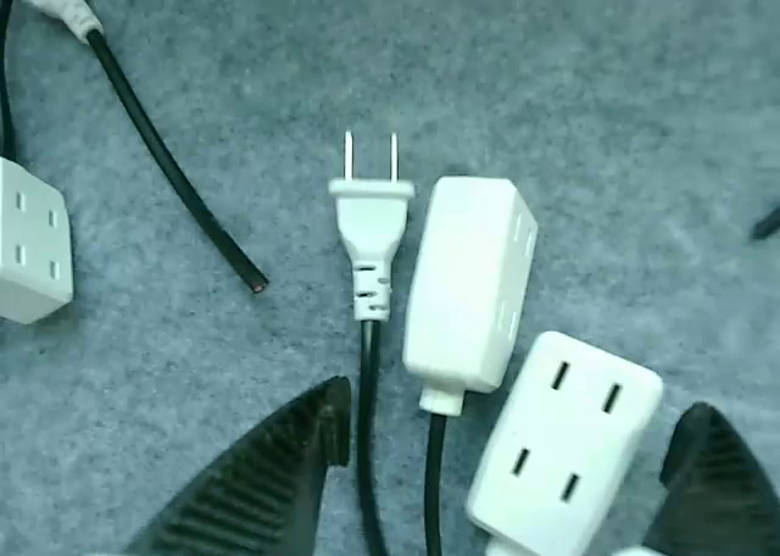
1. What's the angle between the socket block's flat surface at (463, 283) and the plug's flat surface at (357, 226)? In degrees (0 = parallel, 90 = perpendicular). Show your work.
Normal (right, down, forward): [-0.33, -0.17, -0.93]
Other normal: [-0.12, -0.09, -0.99]
Result: 13 deg.
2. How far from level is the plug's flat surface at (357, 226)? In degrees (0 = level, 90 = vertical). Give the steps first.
Normal (right, down, forward): [-0.12, -0.09, -0.99]
Up: [-0.31, -0.17, -0.93]
Result: 12 deg.
